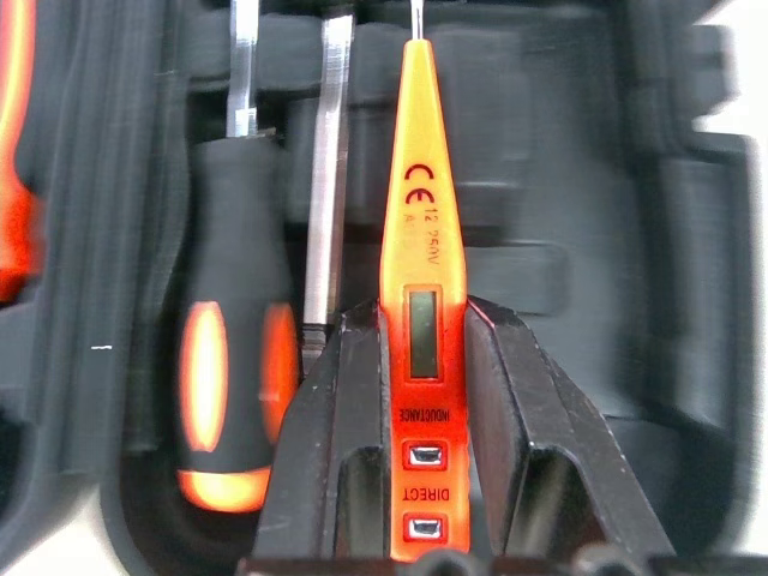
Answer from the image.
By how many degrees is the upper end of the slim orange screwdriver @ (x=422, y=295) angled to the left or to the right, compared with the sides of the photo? left by 2 deg
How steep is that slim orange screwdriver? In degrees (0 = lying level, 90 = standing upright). 1 deg
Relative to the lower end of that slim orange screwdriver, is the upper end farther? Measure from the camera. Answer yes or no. yes
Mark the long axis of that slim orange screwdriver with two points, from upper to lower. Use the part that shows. (x=415, y=36) and (x=429, y=559)
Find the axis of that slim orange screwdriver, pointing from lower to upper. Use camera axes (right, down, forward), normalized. (-0.01, -0.99, 0.16)
